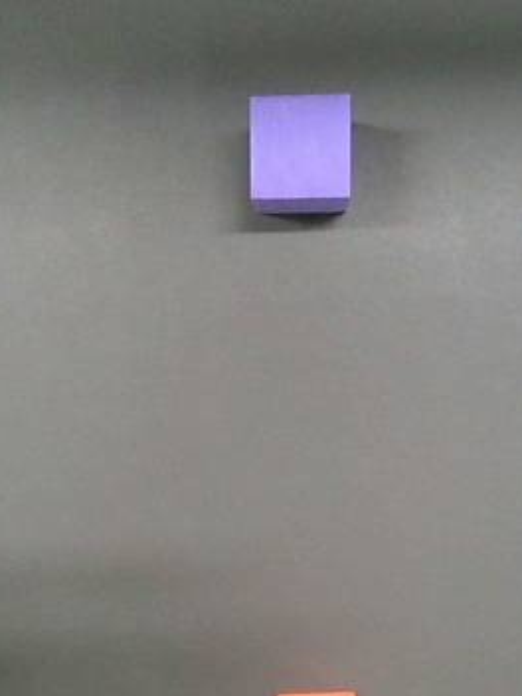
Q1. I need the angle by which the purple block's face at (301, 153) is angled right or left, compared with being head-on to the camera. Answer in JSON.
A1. {"direction": "left", "degrees": 2}

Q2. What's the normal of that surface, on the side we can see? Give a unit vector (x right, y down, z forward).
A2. (-0.09, 0.02, -1.00)

